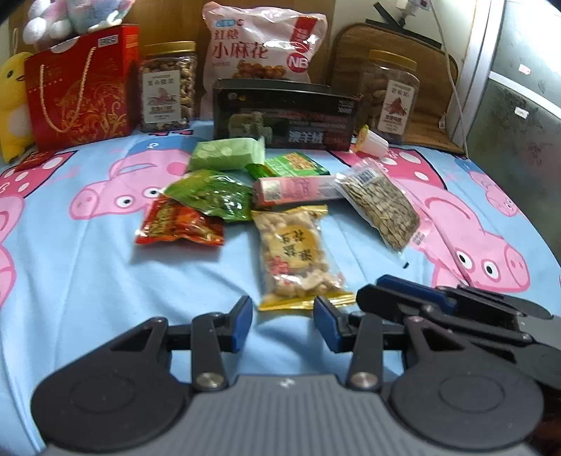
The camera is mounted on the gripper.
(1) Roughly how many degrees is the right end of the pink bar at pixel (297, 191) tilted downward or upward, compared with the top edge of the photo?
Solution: up by 3 degrees
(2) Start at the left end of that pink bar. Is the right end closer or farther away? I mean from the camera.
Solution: farther away
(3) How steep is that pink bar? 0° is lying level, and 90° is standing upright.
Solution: 5 degrees
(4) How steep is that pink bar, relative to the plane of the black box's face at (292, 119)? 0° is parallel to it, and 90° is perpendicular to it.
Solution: 10 degrees
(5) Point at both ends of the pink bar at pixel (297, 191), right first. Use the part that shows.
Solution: (342, 189) and (253, 193)
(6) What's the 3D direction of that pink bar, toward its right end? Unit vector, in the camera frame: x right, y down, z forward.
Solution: (0.91, -0.10, 0.40)
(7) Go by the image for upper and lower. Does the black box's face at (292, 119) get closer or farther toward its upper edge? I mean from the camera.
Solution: closer
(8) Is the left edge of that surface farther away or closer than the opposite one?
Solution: closer
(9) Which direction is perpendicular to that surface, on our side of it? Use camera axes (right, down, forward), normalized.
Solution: (0.21, 0.62, -0.76)
